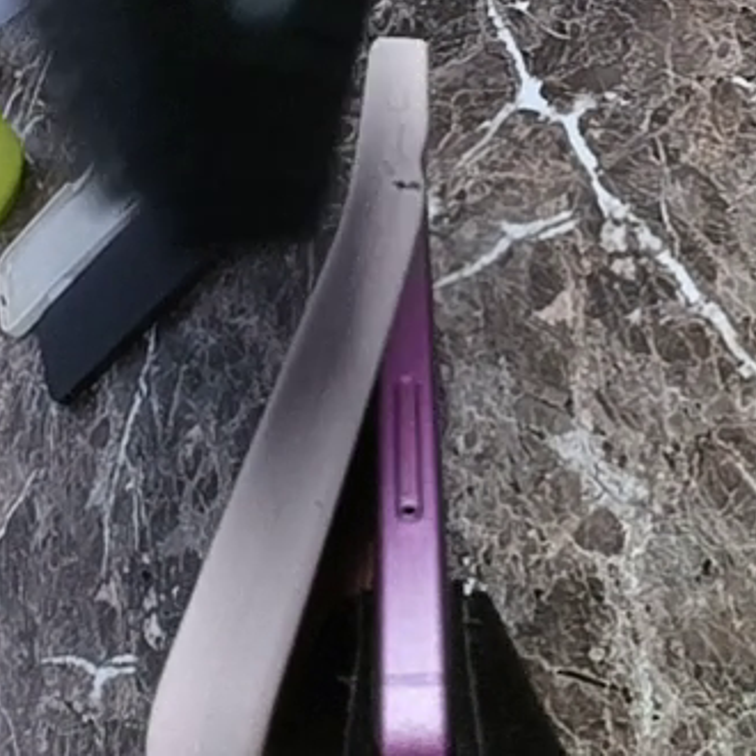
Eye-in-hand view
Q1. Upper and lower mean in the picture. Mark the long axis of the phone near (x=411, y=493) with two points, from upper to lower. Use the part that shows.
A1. (x=412, y=232) and (x=409, y=755)

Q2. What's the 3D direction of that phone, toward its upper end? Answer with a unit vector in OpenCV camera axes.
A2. [0.03, -0.79, 0.61]

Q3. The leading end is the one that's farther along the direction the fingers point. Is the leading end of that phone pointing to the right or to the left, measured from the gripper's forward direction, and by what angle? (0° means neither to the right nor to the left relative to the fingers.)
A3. 1° right

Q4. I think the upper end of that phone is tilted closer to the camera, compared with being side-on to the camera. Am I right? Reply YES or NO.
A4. NO

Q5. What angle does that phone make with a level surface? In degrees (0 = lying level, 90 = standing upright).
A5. 16°

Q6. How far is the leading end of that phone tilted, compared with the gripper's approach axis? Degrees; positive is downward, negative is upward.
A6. -16

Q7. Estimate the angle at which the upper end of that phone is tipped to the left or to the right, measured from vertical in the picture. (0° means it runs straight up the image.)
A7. 0°

